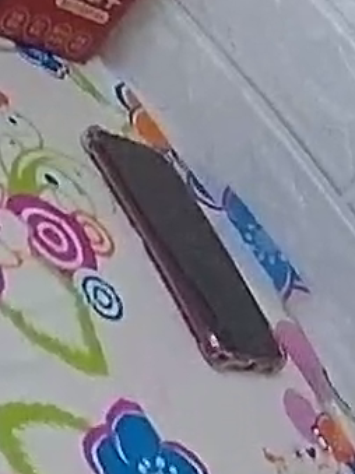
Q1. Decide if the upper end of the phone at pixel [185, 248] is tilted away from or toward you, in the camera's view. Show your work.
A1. Ends: upper [102, 118]; lower [259, 383]
Axis, lower to upper (right, down, forward): x=-0.49, y=-0.75, z=0.45
Result: Away from me

